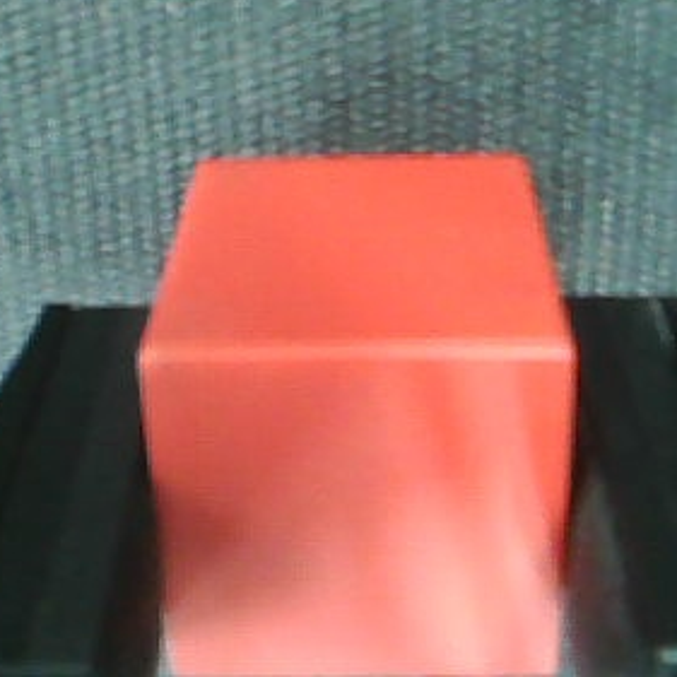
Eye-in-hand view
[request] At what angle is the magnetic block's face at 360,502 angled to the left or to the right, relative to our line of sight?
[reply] 1 degree right
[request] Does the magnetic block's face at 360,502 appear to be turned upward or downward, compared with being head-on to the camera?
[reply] down
